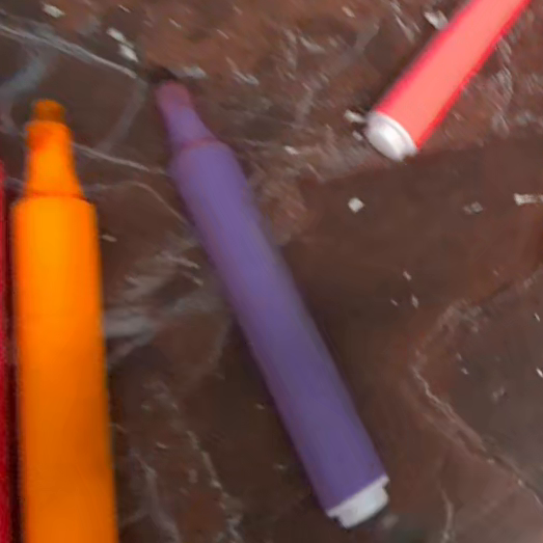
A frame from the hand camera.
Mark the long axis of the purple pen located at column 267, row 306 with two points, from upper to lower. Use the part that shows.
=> column 160, row 82 and column 369, row 518
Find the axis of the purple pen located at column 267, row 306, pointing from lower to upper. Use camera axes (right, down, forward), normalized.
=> (-0.42, -0.88, 0.23)
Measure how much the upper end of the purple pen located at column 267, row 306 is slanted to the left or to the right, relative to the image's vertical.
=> 26° left
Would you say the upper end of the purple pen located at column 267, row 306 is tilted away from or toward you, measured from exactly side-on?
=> away
